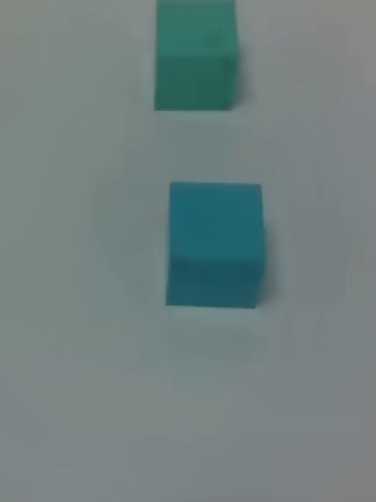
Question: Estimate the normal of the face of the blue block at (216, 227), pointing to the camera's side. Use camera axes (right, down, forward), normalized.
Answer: (0.08, -0.59, -0.80)

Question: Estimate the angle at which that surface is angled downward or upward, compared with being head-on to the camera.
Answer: upward by 38°

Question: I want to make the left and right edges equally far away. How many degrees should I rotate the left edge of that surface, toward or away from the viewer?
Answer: turn it away from the viewer by 7°

